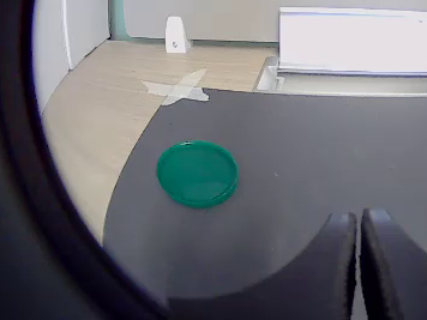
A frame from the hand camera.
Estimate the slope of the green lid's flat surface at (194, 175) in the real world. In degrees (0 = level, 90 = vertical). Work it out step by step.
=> Normal (right, down, forward): (-0.18, -0.73, -0.65)
Up: (-0.17, -0.76, -0.63)
Result: 2 deg
